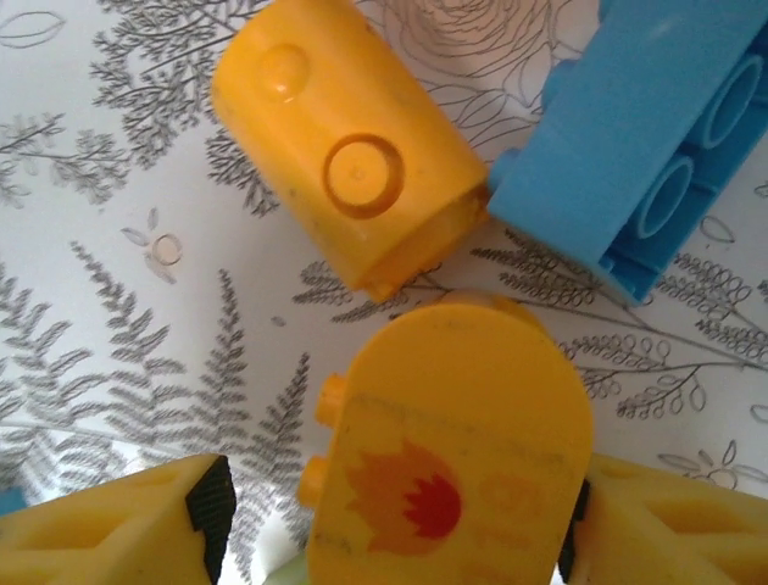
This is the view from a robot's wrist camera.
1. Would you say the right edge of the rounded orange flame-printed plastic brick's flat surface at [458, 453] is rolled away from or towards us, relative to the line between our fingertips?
Towards.
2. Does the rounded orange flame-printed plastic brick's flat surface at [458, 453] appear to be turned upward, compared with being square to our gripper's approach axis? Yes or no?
Yes.
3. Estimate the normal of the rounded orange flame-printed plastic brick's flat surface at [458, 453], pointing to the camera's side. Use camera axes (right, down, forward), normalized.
x=-0.21, y=0.06, z=-0.98
